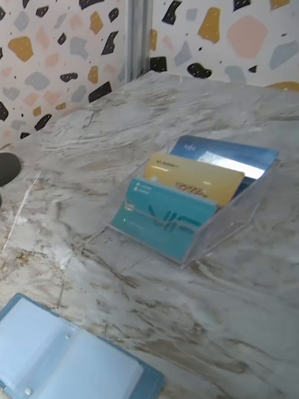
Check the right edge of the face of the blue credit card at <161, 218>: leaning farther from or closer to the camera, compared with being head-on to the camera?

closer

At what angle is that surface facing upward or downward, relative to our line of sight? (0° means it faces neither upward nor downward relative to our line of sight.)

6 degrees up

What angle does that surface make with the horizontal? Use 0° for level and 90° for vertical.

51 degrees

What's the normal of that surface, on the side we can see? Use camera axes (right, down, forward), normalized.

x=-0.48, y=-0.13, z=-0.87

